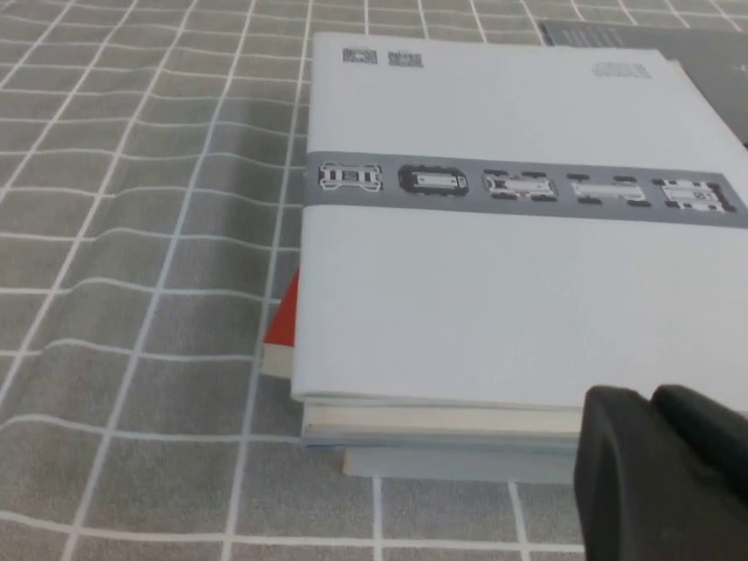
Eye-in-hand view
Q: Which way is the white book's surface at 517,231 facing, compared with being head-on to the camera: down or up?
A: up
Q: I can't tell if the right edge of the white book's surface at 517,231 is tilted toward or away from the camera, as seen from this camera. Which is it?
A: away
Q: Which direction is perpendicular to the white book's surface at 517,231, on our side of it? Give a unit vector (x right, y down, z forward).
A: [0.08, -0.76, -0.64]
